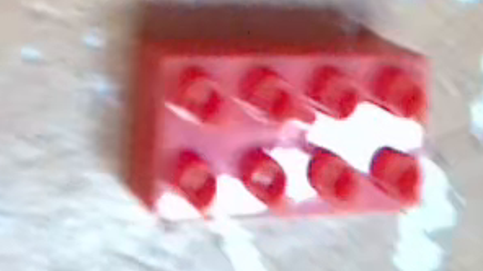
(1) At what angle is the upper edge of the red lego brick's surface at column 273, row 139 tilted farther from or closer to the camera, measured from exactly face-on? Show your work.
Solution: Normal (right, down, forward): [0.47, 0.26, -0.84]
Result: 17 degrees closer to the camera
